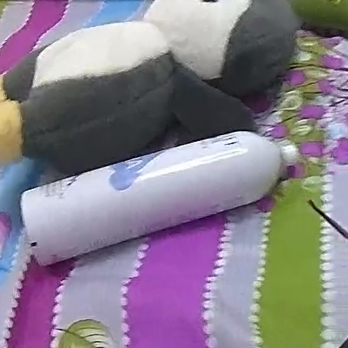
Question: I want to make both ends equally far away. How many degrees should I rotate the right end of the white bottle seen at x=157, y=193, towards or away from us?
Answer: turn it towards us by 8°

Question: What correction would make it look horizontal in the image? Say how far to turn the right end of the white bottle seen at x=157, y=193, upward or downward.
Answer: turn it down by 17°

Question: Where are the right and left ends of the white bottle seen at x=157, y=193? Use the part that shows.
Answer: x=293, y=154 and x=25, y=236

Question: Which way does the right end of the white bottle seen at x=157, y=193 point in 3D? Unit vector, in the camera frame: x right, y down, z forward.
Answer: (0.95, -0.26, 0.16)

